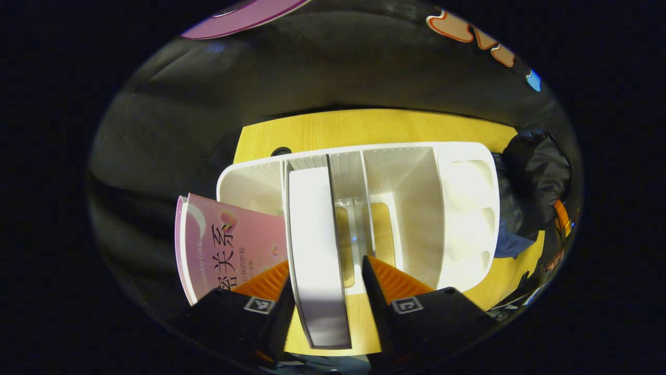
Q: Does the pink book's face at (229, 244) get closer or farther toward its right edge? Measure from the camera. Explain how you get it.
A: Normal (right, down, forward): [0.96, -0.14, -0.26]
Result: Farther.
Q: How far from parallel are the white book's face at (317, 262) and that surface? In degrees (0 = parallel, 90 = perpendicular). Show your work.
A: Normal (right, down, forward): [-0.07, -0.26, -0.96]
Other normal: [0.96, -0.14, -0.26]
Result: 77 degrees.
